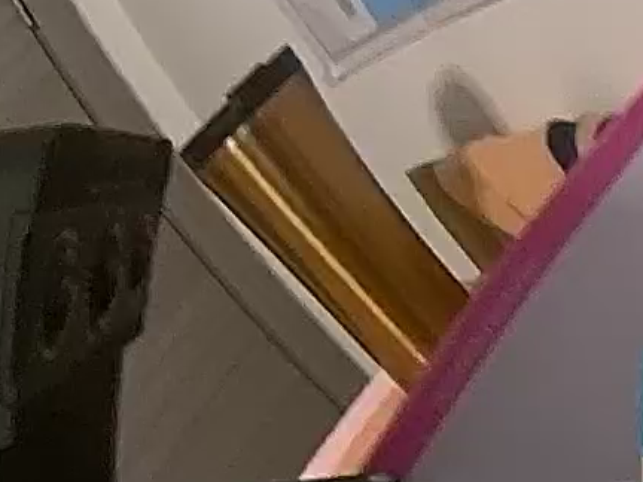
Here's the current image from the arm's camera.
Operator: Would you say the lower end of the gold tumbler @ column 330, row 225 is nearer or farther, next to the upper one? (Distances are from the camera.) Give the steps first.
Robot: Ends: lower column 443, row 349; upper column 227, row 95
Axis, upper to lower (right, down, forward): (0.68, 0.69, 0.25)
Result: Farther.
